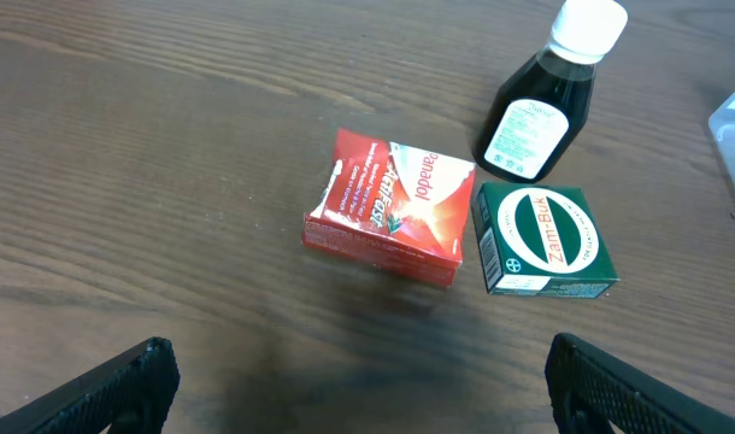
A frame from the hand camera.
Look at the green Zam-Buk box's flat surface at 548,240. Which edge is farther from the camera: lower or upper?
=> upper
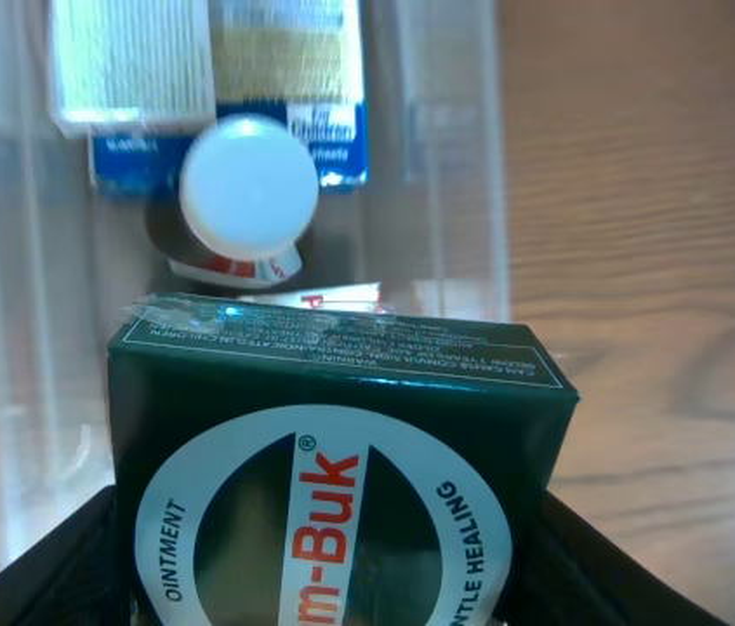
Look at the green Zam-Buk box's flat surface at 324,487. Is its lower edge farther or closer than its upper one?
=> farther
